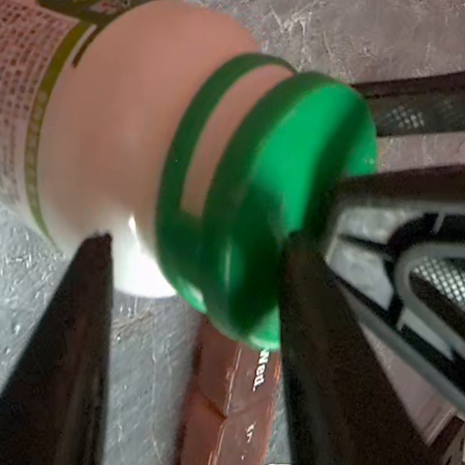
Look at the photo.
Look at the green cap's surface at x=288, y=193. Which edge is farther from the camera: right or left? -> The right edge.
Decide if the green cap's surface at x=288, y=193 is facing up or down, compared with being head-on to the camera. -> Down.
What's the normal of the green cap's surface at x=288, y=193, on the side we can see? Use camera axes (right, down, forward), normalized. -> [0.68, 0.35, -0.64]
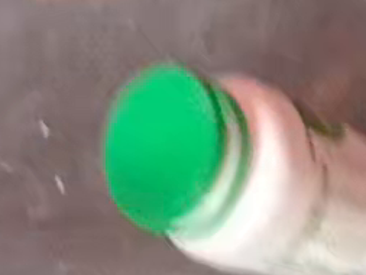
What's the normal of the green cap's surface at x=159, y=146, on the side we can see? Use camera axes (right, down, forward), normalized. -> [-0.62, -0.18, -0.77]
